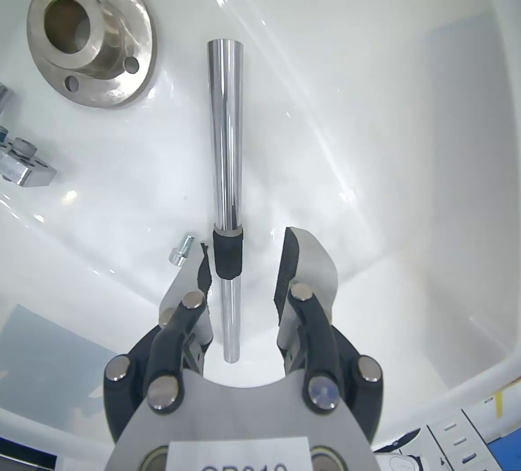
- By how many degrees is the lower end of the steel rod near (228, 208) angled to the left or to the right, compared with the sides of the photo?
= to the right by 1°
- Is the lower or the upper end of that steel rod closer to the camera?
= the upper end
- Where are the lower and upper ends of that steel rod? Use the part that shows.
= (230, 363) and (226, 38)
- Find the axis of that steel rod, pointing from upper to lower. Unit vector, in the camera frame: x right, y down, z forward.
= (-0.06, 0.85, 0.52)
